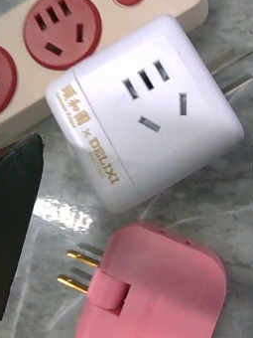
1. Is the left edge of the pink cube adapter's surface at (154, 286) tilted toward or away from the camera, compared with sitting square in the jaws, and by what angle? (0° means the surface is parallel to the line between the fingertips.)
9 degrees away from the camera
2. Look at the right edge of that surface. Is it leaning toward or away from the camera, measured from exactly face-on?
toward the camera
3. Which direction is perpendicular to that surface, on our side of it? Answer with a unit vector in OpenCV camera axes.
[-0.25, 0.02, -0.97]
